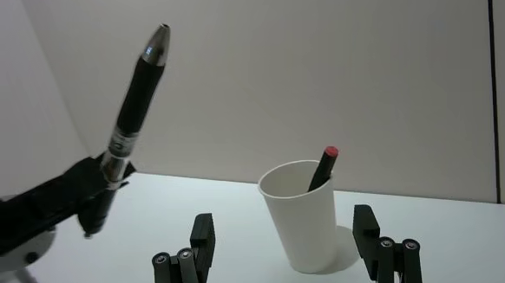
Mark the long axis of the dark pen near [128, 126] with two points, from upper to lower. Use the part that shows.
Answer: [164, 24] and [89, 237]
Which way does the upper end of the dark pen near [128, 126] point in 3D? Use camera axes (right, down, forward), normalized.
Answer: (0.44, -0.69, -0.58)
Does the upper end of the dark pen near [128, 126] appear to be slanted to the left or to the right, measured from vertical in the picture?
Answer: right
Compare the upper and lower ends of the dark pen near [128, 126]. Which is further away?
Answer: lower
